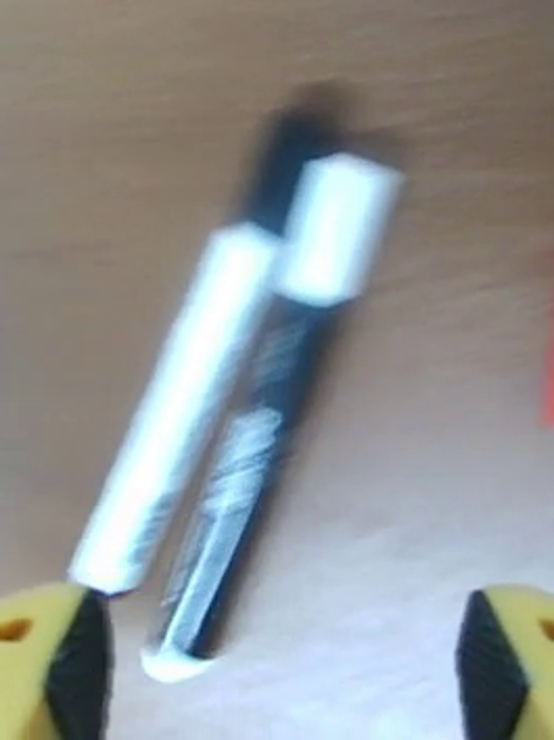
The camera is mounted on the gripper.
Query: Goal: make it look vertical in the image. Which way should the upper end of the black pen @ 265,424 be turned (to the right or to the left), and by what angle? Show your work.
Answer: Ends: upper 362,157; lower 168,682
Result: turn it left by 20 degrees
